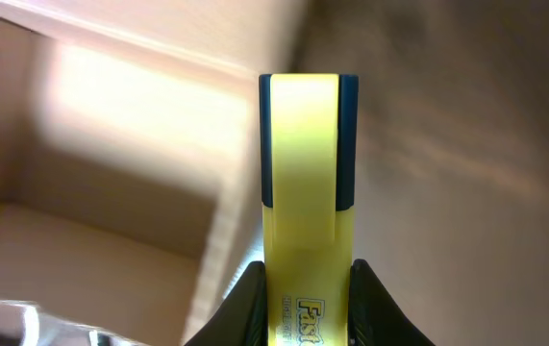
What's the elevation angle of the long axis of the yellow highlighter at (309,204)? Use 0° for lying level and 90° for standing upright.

4°

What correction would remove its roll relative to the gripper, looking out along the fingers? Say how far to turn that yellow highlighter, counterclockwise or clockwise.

turn it 1° clockwise

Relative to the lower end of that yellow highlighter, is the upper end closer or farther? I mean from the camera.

closer

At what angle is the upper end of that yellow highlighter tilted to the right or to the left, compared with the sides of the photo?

0°

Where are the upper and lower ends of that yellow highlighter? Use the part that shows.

(308,74) and (310,345)

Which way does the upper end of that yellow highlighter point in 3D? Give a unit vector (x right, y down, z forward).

x=-0.02, y=-0.98, z=-0.18

